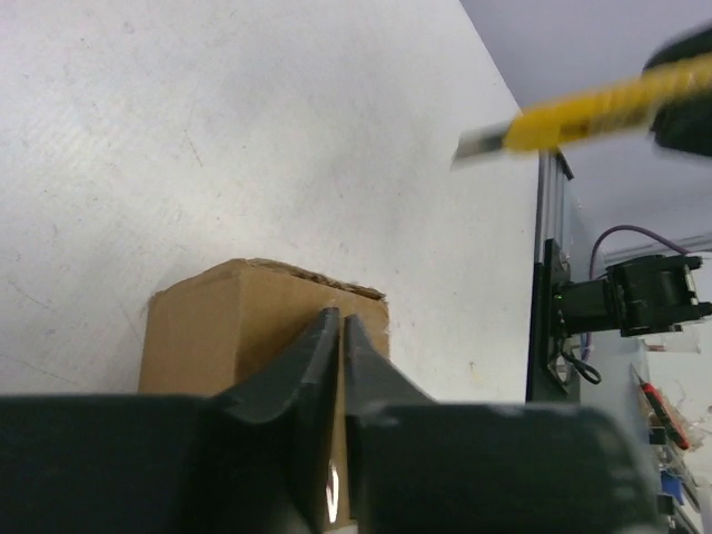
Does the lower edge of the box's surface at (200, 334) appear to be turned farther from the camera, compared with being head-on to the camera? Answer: No
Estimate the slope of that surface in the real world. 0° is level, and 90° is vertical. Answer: 87°
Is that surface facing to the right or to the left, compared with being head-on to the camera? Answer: To the left
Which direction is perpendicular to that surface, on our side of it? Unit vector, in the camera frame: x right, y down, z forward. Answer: [-0.72, -0.19, -0.67]
